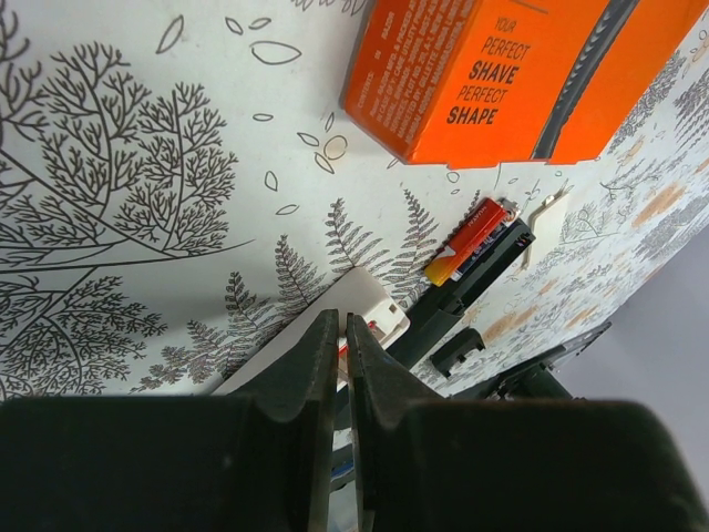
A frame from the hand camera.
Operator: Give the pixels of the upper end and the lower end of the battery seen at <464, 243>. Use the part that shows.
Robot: <500, 205> and <430, 280>
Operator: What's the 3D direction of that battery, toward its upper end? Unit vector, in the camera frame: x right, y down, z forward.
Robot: (0.62, -0.73, -0.28)
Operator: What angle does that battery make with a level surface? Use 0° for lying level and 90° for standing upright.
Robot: 0°
